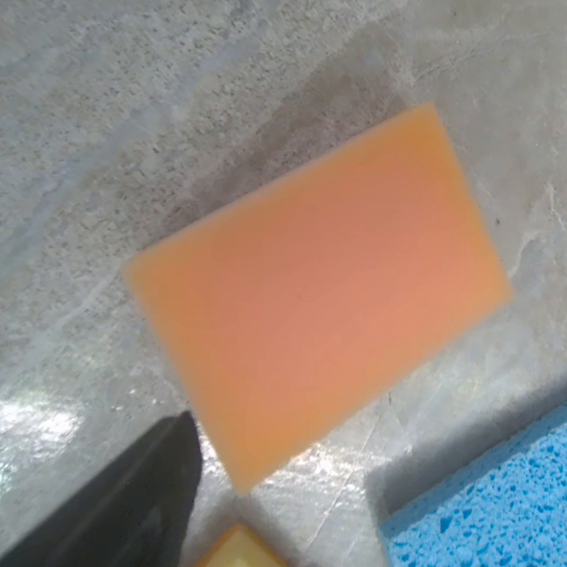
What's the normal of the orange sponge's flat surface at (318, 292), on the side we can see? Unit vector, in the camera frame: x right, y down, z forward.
[0.07, 0.19, -0.98]
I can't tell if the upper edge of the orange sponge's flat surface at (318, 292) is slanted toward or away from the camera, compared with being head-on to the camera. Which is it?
Toward the camera
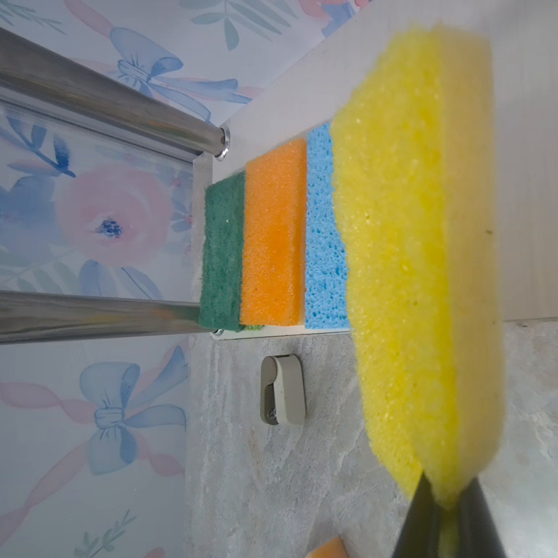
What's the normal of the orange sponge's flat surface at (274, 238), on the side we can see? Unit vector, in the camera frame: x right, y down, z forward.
[-0.86, -0.09, -0.50]
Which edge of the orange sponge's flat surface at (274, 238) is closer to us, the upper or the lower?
The lower edge
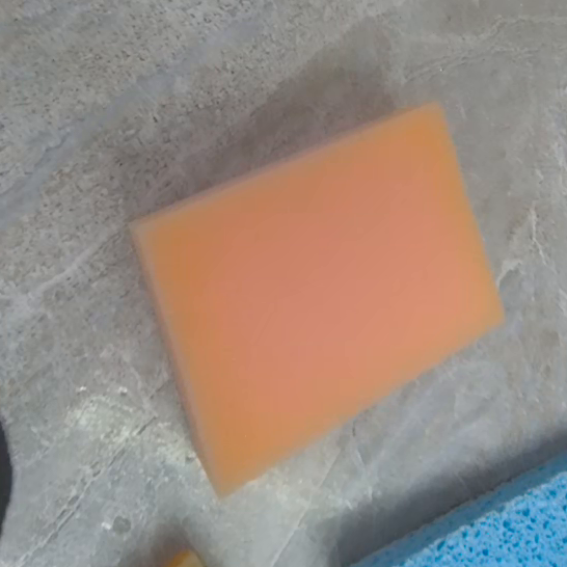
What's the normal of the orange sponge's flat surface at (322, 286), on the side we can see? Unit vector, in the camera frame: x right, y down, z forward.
[0.32, 0.12, -0.94]
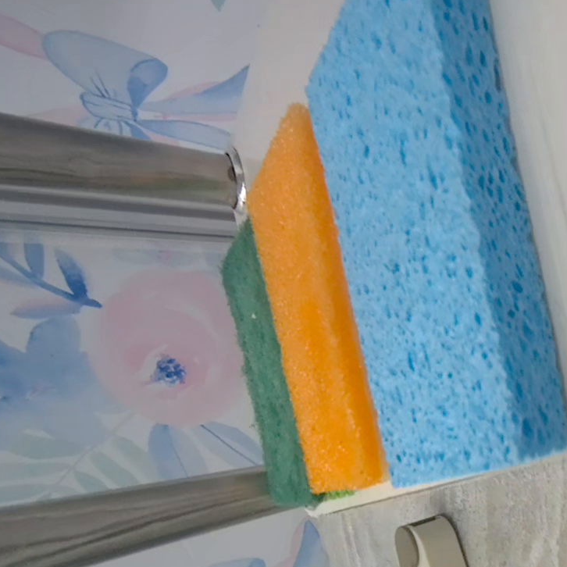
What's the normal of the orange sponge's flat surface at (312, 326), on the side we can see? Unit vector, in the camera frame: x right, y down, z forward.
[-0.96, 0.05, -0.27]
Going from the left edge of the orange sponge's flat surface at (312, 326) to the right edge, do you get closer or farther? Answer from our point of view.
Closer
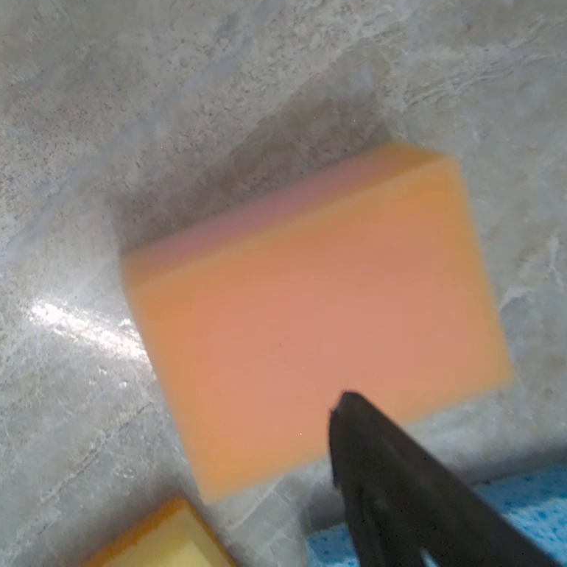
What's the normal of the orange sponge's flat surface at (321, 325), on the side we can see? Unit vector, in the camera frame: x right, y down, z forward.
[0.35, 0.38, -0.86]
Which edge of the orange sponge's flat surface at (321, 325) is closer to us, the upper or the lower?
The upper edge
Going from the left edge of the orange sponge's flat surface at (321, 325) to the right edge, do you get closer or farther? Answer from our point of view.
Farther
